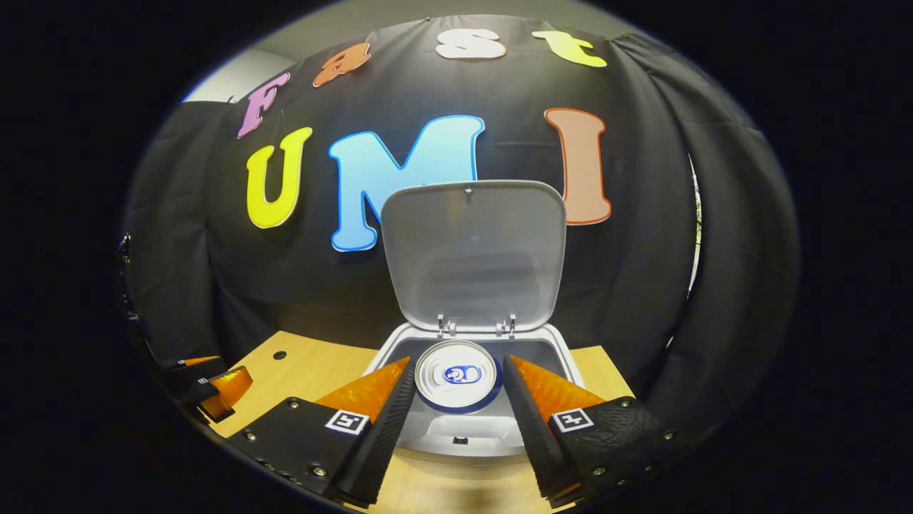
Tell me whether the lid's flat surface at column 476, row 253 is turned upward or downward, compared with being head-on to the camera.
down
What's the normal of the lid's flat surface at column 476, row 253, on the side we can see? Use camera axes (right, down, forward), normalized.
x=-0.12, y=0.41, z=-0.90
